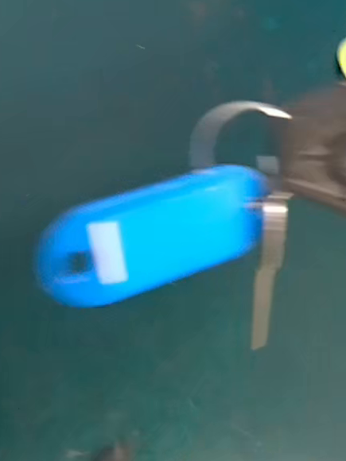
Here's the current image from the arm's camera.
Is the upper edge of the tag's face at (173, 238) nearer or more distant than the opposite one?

nearer

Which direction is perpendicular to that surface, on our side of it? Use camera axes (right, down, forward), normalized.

(0.17, 0.30, -0.94)

